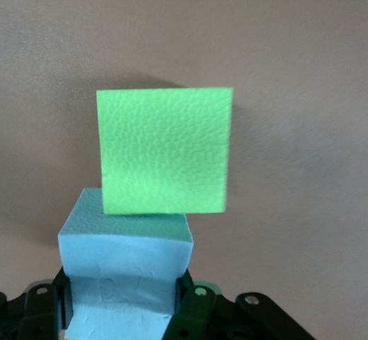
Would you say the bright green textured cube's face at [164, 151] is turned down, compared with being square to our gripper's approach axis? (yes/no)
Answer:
Yes.
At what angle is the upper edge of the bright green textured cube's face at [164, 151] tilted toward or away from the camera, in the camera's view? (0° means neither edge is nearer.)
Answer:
Toward the camera by 11 deg.
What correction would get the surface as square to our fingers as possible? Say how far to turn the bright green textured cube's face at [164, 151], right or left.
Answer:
Turn it right by 1 deg.
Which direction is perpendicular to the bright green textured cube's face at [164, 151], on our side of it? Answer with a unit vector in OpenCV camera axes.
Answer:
[0.13, 0.25, -0.96]
